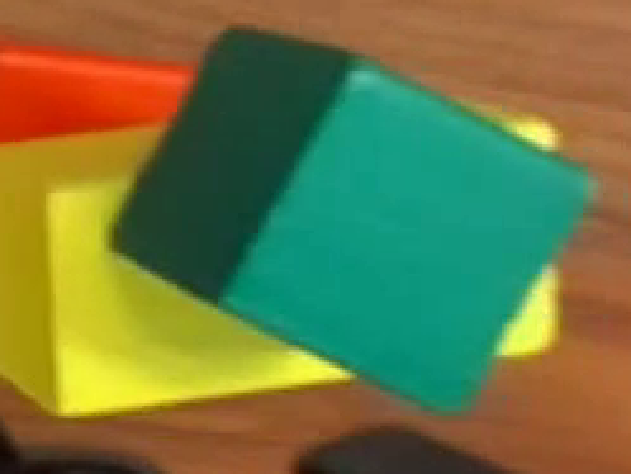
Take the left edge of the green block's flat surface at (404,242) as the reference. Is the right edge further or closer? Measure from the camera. further
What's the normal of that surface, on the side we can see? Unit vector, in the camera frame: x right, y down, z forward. x=0.36, y=0.22, z=-0.91
